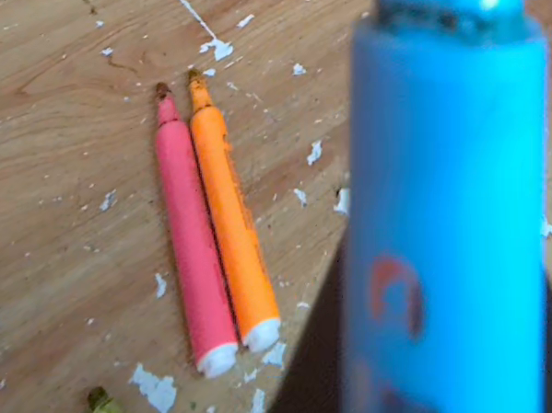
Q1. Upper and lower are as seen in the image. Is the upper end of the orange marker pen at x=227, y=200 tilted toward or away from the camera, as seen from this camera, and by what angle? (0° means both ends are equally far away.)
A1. Away from the camera by 24 degrees.

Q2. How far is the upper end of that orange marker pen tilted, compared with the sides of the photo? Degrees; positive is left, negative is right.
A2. 15

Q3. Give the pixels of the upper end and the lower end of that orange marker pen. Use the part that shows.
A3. x=192, y=68 and x=266, y=349

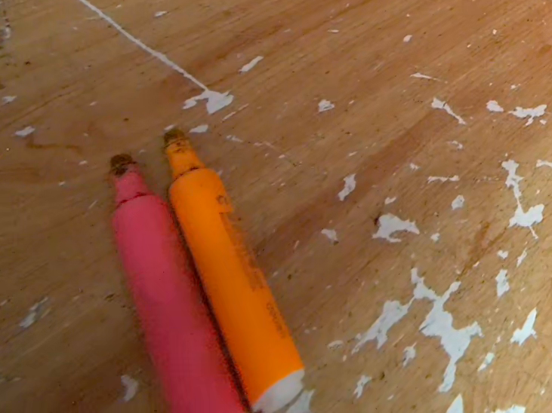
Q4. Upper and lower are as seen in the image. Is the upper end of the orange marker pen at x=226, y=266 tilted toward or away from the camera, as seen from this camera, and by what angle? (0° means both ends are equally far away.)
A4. Away from the camera by 24 degrees.

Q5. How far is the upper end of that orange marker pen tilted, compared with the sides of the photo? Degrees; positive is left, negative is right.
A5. 22

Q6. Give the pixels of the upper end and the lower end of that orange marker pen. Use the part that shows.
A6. x=169, y=129 and x=284, y=407

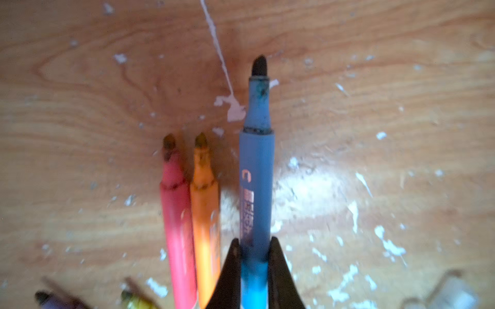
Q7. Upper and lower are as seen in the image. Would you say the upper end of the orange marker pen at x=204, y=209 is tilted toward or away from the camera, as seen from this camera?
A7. Toward the camera.

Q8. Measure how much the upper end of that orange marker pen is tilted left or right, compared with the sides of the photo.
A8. Left by 3 degrees.

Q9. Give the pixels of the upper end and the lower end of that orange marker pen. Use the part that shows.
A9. x=200, y=133 and x=210, y=306

